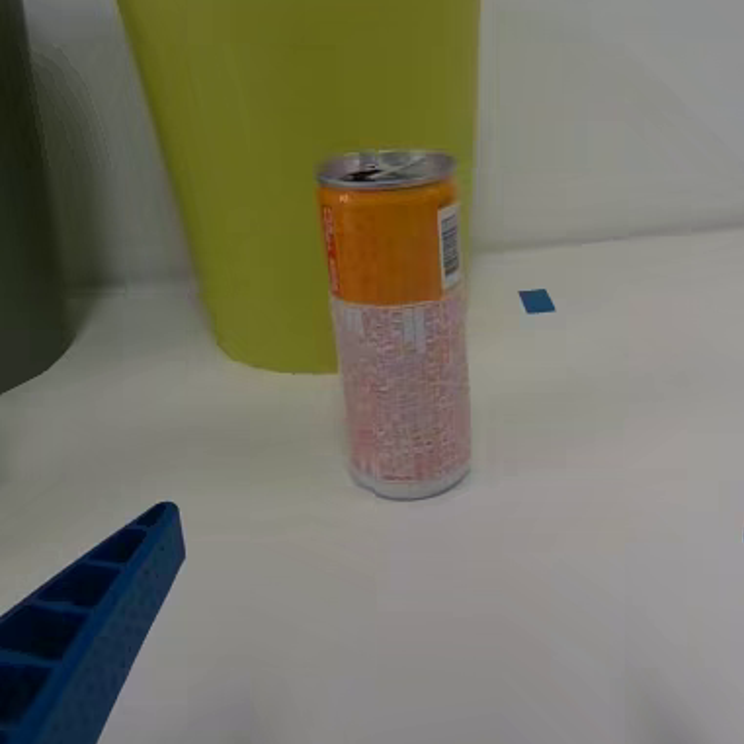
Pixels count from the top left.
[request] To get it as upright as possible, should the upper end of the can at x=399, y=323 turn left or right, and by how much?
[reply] 0 degrees
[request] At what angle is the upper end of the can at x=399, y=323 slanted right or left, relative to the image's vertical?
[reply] 4 degrees left
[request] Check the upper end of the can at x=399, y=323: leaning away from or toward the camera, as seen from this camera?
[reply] toward the camera
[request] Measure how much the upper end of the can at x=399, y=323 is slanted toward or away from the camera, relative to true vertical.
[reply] 1 degree toward the camera
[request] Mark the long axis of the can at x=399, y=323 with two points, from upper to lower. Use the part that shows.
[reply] x=386, y=149 and x=413, y=499
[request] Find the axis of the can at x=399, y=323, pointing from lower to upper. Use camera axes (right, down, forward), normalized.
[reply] (-0.09, -0.87, -0.48)
